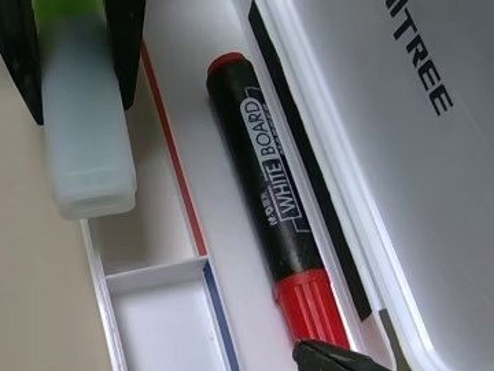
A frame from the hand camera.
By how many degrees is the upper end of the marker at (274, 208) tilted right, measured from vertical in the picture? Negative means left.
-19
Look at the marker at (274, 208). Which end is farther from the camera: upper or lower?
The upper end.
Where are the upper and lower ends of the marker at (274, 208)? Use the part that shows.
(222, 56) and (324, 354)
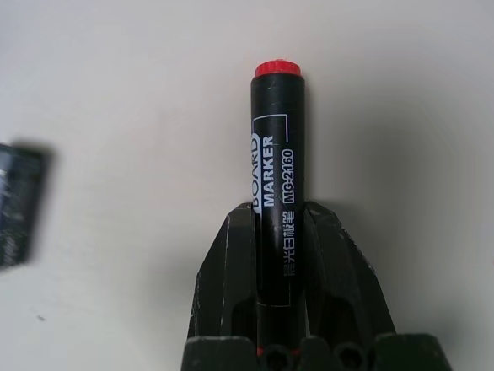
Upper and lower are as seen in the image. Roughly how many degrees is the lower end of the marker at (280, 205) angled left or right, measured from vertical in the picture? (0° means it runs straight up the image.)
2° right.
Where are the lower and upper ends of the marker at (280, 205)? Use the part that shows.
(285, 354) and (274, 60)
